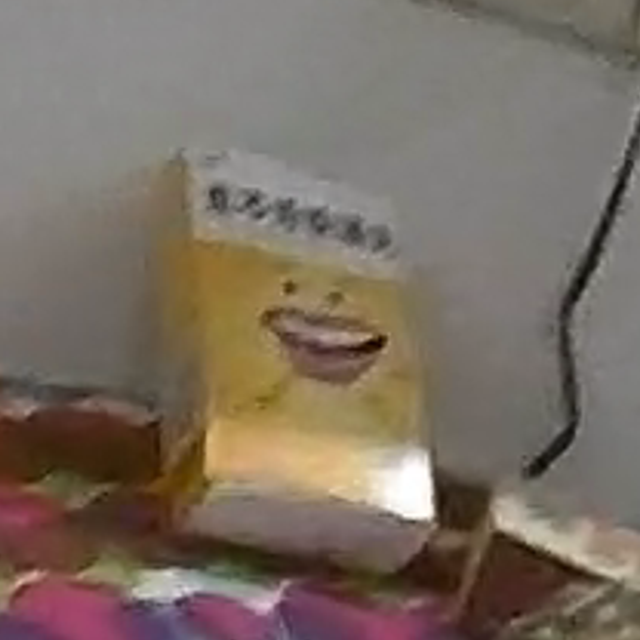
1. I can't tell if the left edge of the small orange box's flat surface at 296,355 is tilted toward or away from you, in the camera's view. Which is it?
Toward.
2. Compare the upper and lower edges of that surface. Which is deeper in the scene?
Upper.
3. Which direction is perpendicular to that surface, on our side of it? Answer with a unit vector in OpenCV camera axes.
x=0.35, y=-0.51, z=-0.79
